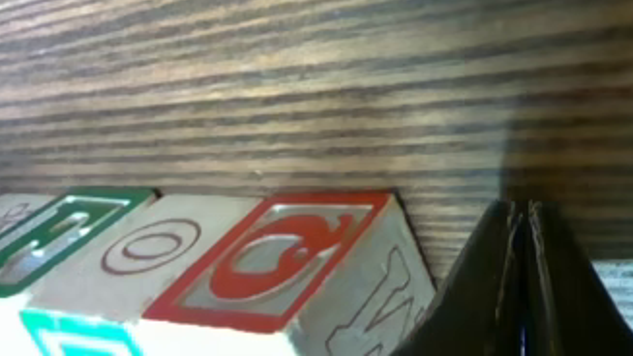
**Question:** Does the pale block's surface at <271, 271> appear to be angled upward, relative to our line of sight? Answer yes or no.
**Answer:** Yes.

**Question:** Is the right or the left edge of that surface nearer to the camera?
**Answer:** The right edge.

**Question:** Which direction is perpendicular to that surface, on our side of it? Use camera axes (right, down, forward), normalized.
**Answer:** [-0.38, -0.82, -0.44]

